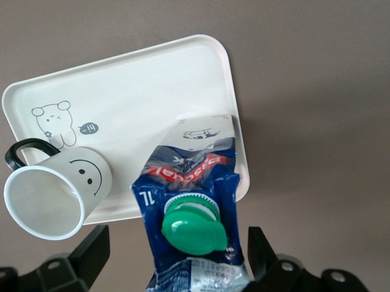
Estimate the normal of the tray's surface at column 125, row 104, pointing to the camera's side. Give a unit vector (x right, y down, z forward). (-0.11, 0.30, -0.95)
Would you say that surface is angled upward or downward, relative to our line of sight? Downward
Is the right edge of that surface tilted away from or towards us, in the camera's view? Towards us
